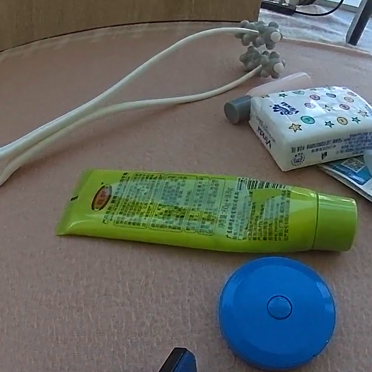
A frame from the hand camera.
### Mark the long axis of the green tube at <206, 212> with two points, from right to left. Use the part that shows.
<356, 228> and <57, 203>

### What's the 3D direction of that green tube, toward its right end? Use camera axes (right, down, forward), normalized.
x=0.95, y=0.07, z=-0.31

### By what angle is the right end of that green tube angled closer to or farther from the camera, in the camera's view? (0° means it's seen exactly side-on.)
18° closer to the camera

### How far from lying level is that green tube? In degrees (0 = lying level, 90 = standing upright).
7°

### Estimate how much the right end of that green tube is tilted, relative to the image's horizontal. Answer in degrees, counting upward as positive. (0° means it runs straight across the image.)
-5

